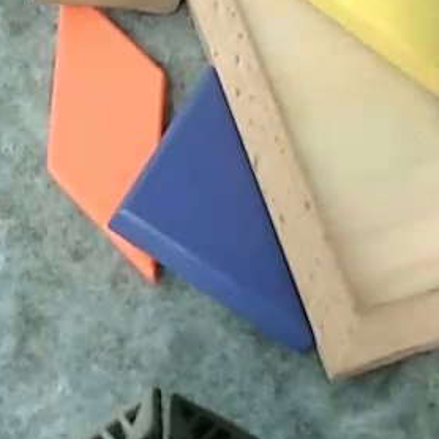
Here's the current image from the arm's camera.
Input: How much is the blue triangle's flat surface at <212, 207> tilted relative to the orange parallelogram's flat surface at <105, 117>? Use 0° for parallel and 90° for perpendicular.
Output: 4°.
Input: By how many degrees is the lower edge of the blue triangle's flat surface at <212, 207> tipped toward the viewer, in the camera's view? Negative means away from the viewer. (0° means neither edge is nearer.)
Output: 18
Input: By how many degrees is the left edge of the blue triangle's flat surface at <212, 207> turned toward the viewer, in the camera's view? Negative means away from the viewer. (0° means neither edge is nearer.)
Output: 0
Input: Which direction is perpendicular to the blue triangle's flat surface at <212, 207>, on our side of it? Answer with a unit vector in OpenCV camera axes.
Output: x=0.02, y=-0.30, z=-0.95
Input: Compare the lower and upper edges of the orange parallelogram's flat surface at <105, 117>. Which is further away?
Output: Upper.
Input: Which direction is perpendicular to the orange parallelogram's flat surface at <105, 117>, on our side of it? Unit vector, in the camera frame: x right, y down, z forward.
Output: x=-0.04, y=-0.32, z=-0.95
